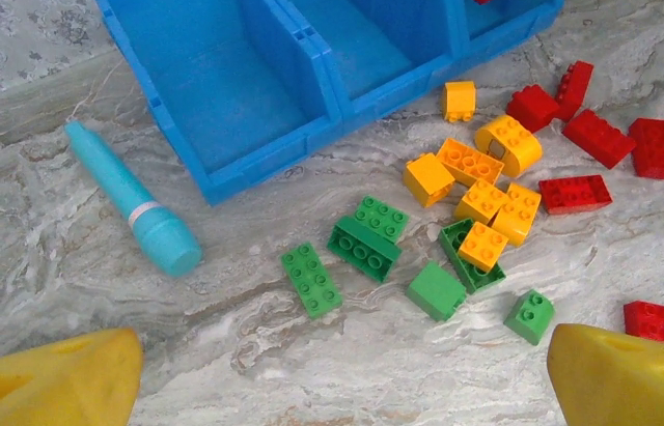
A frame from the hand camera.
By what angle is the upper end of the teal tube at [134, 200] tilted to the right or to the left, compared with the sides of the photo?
40° to the left

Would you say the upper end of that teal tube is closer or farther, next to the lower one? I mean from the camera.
farther

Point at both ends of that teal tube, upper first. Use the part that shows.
[69, 122] and [192, 269]

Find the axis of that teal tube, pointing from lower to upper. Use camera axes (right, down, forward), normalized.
(-0.70, -0.59, 0.40)

